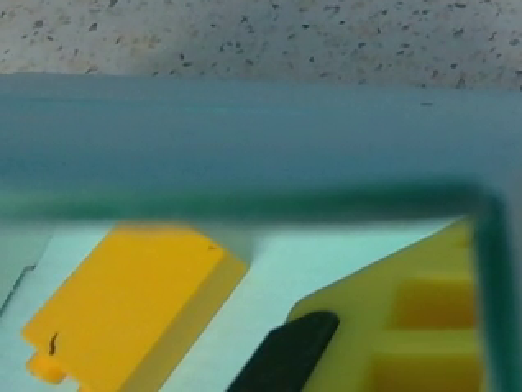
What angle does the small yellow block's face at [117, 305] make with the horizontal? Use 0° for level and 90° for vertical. 9°
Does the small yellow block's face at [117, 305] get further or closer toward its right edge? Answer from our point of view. closer
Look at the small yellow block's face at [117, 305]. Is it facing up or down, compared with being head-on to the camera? up
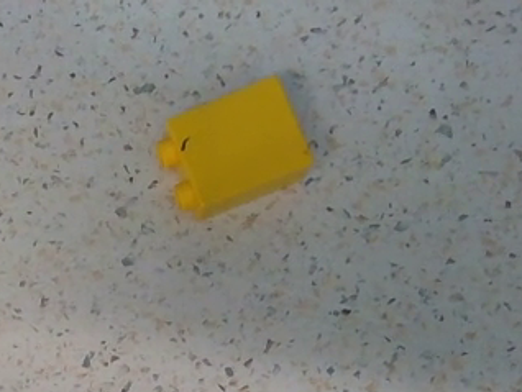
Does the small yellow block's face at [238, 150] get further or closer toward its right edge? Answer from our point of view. further
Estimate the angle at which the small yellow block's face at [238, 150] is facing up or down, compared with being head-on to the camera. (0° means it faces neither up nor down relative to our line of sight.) 23° up
